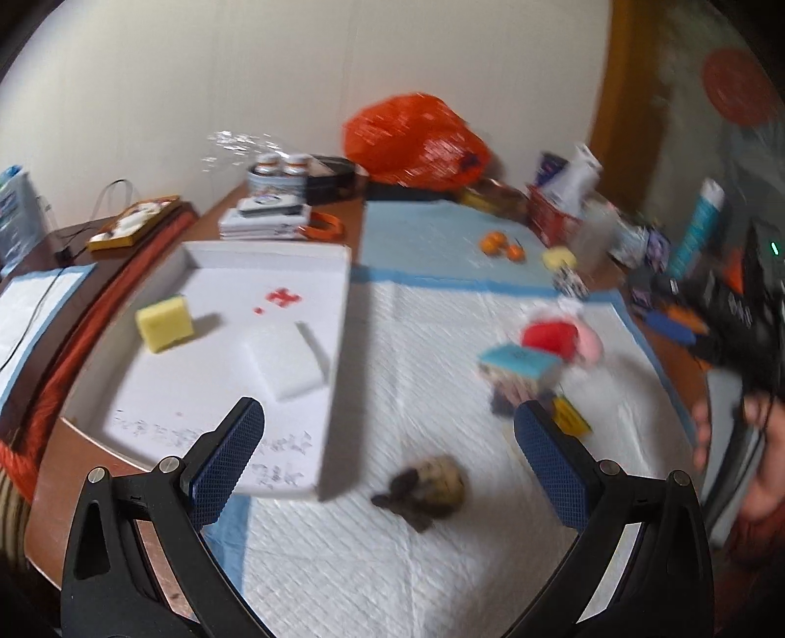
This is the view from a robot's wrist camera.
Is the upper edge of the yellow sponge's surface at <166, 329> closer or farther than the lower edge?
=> Closer
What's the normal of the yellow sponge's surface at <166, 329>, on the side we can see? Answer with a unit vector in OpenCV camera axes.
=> (0.58, 0.44, -0.69)
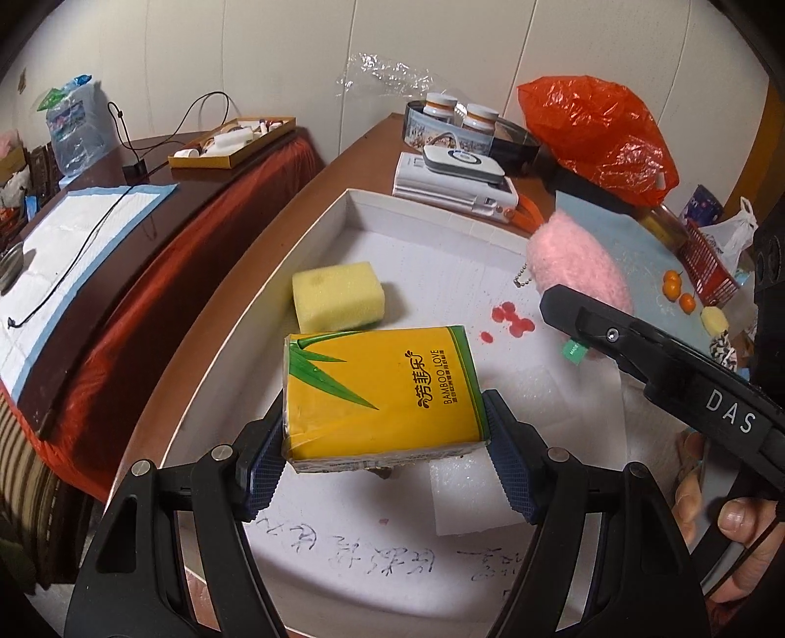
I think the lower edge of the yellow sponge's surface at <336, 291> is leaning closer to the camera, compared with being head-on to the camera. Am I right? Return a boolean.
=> True
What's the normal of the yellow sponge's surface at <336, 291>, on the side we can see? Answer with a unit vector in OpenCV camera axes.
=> (0.16, -0.56, -0.81)
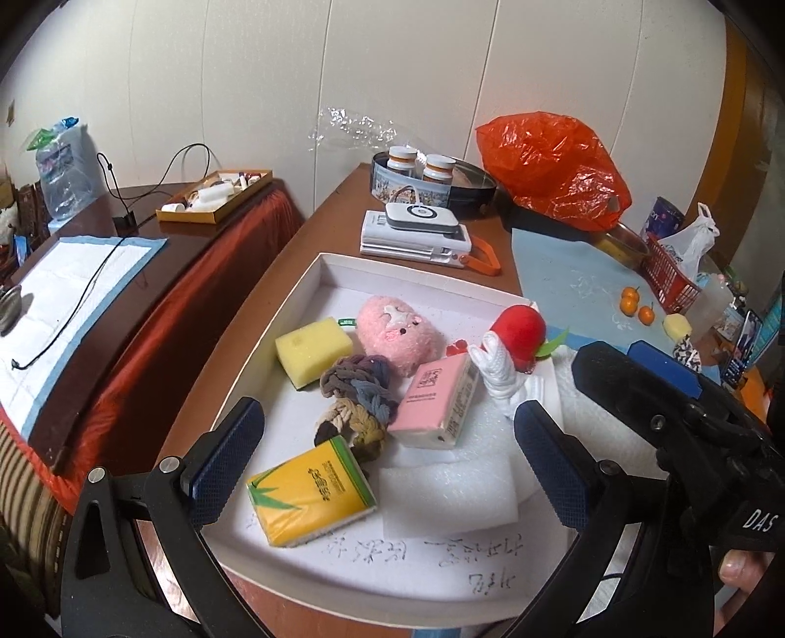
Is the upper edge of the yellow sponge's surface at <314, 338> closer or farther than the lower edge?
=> Farther
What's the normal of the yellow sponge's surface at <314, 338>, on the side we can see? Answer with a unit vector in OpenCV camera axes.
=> (0.17, -0.66, -0.74)
